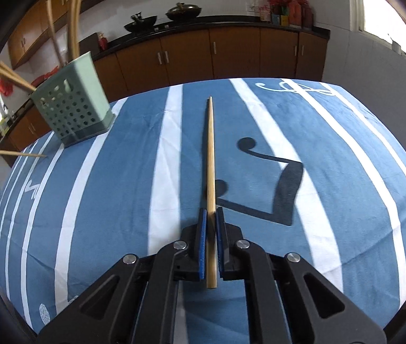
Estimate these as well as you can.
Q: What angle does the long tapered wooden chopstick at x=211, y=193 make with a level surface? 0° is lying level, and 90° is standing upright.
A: 2 degrees
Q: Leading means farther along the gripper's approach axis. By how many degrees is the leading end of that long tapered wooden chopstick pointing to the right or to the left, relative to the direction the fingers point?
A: 1 degree to the left
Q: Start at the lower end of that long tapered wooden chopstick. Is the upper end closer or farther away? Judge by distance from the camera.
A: farther away
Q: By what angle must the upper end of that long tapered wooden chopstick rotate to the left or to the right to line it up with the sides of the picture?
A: 0 degrees
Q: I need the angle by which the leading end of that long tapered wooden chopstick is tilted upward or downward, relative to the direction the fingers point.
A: 34 degrees upward
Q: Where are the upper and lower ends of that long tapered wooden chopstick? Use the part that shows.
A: x=210, y=96 and x=211, y=288
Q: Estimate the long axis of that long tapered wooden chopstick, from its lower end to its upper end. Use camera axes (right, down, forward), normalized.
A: (0.03, -0.76, 0.65)
